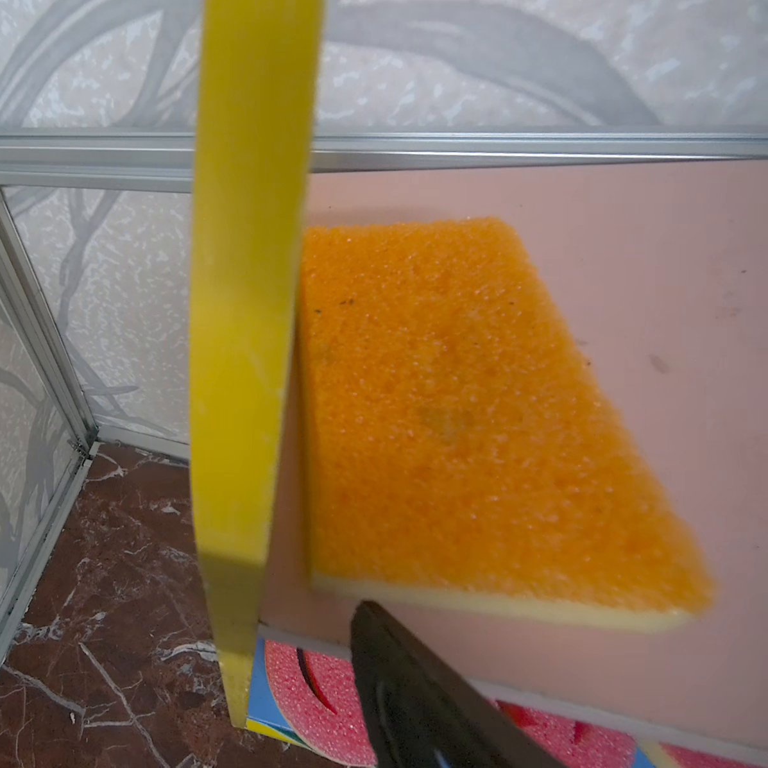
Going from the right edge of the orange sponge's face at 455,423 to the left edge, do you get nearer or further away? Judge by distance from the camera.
Nearer.
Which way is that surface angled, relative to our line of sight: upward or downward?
Upward.
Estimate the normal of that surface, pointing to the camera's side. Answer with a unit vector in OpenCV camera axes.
x=0.21, y=-0.61, z=-0.76
